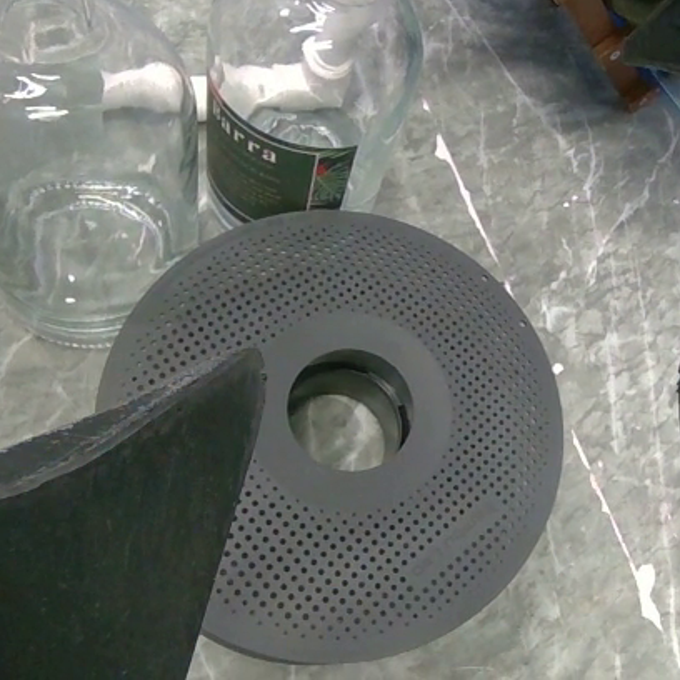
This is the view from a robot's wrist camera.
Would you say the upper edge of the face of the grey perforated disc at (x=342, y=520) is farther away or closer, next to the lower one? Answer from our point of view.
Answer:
Farther away.
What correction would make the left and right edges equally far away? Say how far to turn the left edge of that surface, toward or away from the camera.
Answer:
Turn it away from the camera by 9°.
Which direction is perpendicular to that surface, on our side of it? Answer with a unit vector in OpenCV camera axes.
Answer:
[0.16, -0.38, -0.91]
